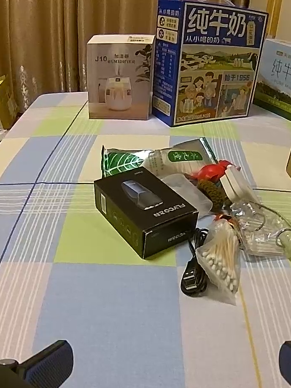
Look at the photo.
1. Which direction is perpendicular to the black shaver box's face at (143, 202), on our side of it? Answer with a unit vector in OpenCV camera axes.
x=0.01, y=-0.83, z=-0.56
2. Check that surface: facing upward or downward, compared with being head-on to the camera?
Up.
